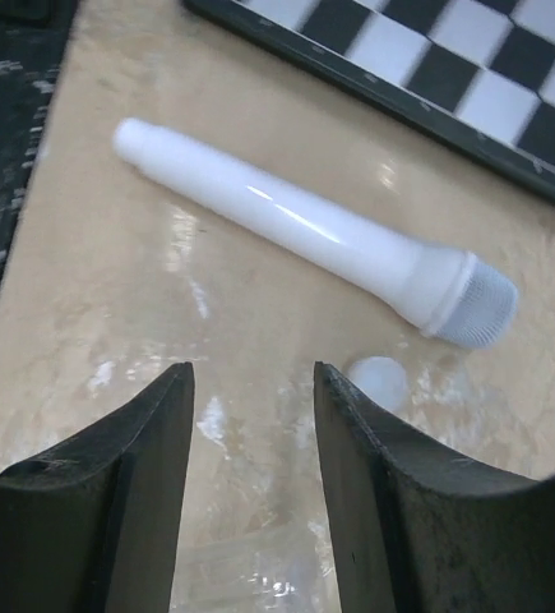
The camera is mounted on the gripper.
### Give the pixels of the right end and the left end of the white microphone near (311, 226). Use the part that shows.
(509, 324) and (115, 130)

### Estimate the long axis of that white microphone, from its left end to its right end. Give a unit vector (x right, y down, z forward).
(0.87, 0.46, -0.16)

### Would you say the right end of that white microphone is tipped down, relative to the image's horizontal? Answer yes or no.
Yes.

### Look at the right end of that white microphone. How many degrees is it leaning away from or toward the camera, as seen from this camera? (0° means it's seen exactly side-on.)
Toward the camera by 12°.

